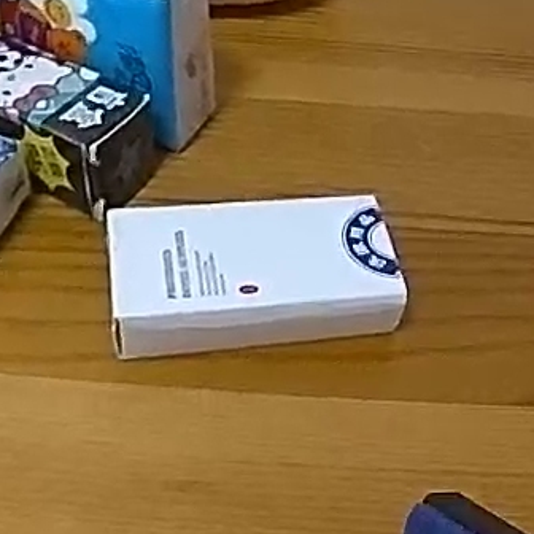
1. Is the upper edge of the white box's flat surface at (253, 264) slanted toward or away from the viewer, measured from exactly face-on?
away
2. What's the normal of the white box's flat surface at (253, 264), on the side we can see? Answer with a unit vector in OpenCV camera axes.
[0.05, -0.69, -0.72]
